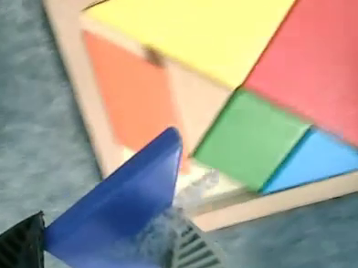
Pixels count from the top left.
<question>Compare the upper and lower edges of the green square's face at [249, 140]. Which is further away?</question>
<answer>lower</answer>
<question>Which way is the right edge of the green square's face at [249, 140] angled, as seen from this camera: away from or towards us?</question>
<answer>away</answer>
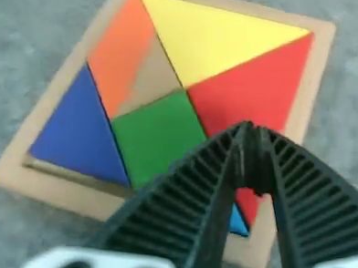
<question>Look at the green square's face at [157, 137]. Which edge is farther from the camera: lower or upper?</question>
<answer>upper</answer>
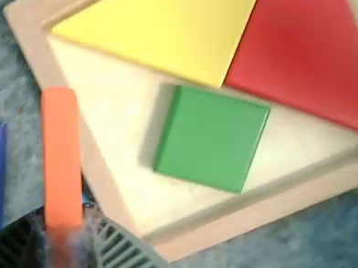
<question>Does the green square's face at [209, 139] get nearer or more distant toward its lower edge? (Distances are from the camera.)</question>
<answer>more distant</answer>
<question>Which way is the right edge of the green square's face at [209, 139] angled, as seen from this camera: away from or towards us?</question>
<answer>away</answer>
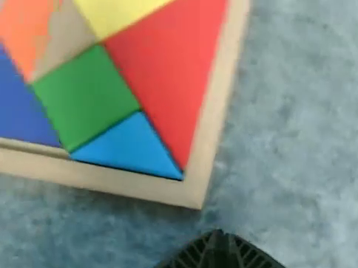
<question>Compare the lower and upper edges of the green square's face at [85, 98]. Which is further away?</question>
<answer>upper</answer>
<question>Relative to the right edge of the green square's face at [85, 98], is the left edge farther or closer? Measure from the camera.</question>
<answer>farther</answer>
